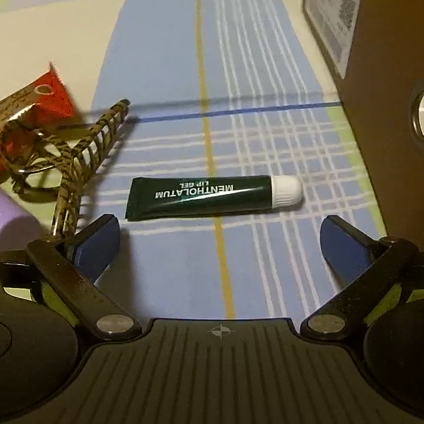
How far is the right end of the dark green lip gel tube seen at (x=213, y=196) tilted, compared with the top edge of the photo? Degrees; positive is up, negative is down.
3

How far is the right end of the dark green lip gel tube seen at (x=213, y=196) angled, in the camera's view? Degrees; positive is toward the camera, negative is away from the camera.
8

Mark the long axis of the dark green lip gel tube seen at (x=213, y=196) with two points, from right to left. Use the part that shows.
(x=302, y=190) and (x=124, y=200)

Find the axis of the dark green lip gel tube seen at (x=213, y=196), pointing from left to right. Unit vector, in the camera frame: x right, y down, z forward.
(0.99, -0.05, -0.14)

